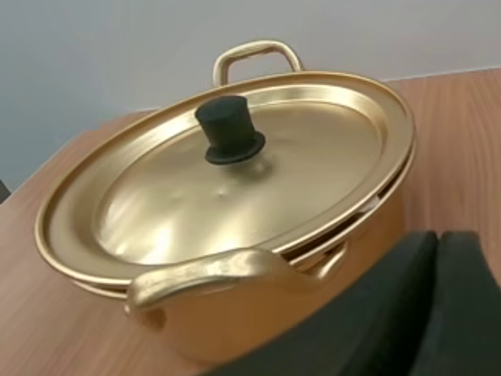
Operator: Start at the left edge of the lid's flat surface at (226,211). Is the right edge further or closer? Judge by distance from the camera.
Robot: closer
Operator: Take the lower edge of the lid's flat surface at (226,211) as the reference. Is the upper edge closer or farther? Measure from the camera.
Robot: farther
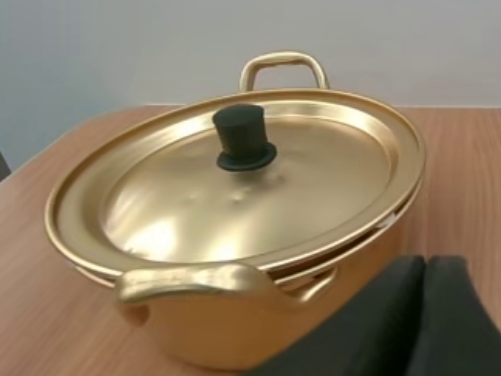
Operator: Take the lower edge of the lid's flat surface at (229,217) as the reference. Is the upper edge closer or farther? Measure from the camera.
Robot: farther
